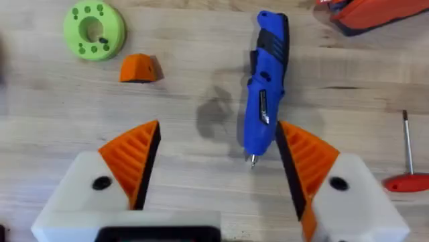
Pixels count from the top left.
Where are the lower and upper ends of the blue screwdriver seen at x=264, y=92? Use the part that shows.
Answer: x=254, y=168 and x=275, y=11
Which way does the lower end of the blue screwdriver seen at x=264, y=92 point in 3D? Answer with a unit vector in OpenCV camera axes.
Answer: x=-0.12, y=0.99, z=0.10
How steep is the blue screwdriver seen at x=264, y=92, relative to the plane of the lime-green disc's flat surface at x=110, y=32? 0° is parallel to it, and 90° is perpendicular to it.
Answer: 3 deg
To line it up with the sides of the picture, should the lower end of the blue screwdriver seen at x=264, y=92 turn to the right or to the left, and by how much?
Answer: turn it right by 8 deg
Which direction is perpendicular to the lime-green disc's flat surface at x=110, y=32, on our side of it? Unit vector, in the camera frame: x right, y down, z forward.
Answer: x=-0.08, y=0.14, z=-0.99
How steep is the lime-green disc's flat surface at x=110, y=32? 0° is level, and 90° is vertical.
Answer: 1 deg
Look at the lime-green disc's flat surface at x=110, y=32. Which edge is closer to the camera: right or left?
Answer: right
